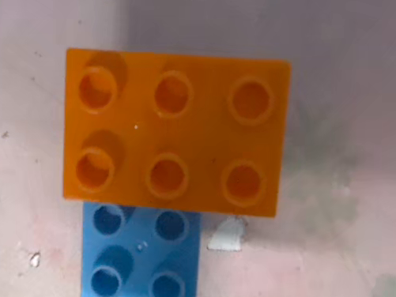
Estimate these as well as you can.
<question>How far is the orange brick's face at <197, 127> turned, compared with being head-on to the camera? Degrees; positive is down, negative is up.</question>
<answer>7</answer>
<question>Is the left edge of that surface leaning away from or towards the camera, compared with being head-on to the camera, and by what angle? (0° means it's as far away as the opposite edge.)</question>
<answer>away by 1°</answer>
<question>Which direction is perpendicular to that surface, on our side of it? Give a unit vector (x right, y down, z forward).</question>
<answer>(-0.01, 0.15, -0.99)</answer>
